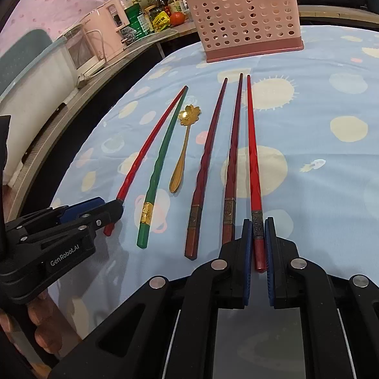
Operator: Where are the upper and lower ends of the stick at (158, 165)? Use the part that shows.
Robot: (187, 86) and (141, 248)
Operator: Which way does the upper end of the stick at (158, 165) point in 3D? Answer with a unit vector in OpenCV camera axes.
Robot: [0.12, -0.83, 0.54]
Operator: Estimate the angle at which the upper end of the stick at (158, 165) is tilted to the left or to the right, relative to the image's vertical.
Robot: right by 16°
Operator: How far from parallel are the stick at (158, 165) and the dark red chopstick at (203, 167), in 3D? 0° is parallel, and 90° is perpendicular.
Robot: 5°
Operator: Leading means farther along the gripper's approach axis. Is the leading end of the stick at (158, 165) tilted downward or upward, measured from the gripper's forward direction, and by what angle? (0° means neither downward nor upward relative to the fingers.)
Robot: up by 38°
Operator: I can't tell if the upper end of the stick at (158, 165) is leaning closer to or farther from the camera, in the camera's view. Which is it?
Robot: farther
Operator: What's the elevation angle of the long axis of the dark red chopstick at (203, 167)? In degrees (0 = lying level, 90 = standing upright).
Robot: 1°
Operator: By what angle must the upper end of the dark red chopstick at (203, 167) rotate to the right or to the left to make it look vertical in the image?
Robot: turn it left by 11°
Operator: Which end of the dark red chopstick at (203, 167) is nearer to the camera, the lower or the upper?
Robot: lower
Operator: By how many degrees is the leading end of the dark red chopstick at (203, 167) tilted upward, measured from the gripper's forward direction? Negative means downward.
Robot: 39
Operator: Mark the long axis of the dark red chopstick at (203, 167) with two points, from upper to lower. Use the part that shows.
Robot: (226, 78) and (189, 259)
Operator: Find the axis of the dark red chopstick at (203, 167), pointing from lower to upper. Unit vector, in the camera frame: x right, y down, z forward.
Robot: [0.19, -0.85, 0.50]
